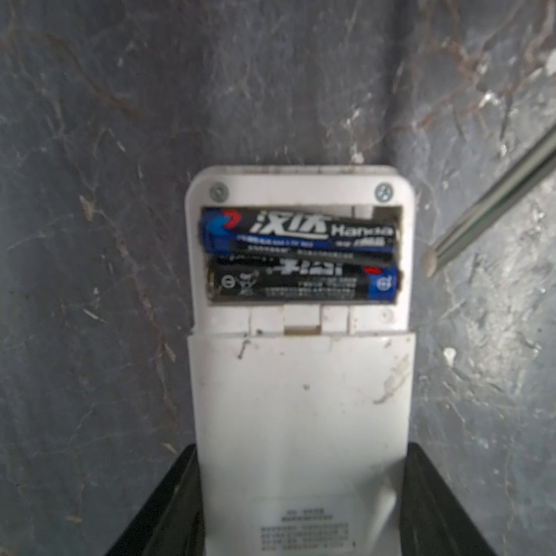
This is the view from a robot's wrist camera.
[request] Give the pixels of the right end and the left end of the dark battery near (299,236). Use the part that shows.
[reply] (397,248) and (200,225)
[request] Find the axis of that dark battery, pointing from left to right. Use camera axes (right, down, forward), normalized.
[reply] [0.99, 0.10, -0.03]
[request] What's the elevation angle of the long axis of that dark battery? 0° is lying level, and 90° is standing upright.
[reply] 8°
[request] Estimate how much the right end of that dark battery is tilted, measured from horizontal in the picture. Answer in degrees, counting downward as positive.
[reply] 7
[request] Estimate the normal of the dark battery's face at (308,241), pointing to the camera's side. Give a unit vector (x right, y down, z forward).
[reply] [-0.05, 0.28, -0.96]
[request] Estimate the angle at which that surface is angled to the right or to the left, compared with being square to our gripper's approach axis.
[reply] 0°
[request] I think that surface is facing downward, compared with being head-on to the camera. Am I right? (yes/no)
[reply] yes
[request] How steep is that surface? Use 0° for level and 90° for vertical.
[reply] 8°
